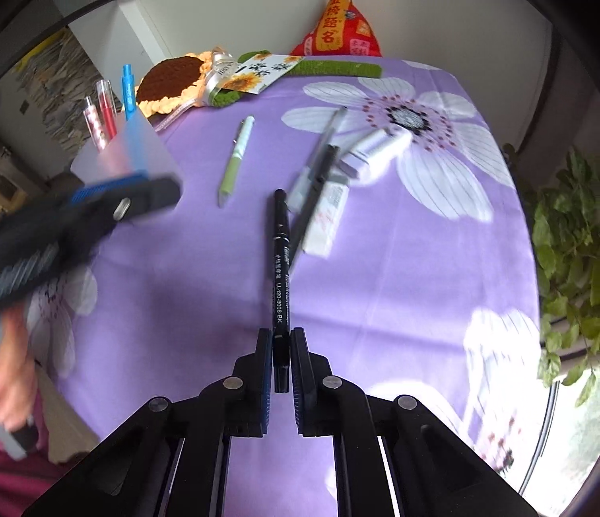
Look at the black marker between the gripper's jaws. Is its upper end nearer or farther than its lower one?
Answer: Farther
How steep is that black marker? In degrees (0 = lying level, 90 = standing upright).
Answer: 4 deg
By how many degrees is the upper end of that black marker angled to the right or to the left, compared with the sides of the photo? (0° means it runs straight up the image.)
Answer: 0 deg
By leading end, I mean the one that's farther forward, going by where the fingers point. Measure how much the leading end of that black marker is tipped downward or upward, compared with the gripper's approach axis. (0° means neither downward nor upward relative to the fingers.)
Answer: 48 deg up
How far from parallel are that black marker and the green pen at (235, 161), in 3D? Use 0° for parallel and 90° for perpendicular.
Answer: 9 deg
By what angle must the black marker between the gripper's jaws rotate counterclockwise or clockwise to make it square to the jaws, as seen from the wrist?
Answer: 0 deg
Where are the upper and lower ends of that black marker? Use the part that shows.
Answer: (280, 189) and (282, 392)
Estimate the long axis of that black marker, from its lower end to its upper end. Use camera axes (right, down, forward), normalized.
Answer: x=-0.04, y=-0.86, z=0.50
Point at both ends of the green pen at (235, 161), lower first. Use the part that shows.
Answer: (220, 207) and (251, 115)
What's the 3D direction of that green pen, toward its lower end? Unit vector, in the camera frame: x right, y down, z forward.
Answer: x=-0.08, y=0.91, z=-0.41
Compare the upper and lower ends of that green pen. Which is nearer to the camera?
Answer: Lower
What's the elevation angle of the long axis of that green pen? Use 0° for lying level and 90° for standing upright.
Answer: 1 deg
